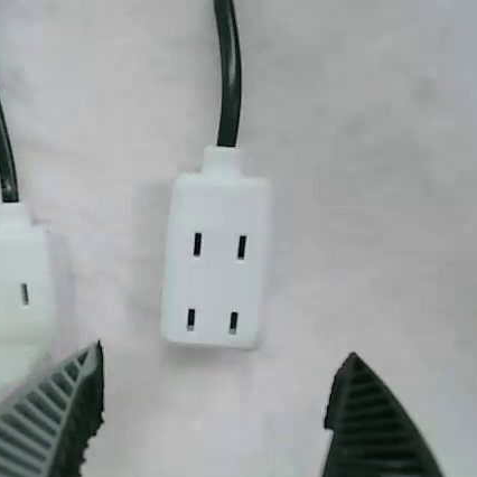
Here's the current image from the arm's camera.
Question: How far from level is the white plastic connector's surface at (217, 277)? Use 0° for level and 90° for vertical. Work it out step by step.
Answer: Normal (right, down, forward): x=0.05, y=0.15, z=-0.99
Up: x=0.05, y=0.21, z=-0.98
Result: 3 deg

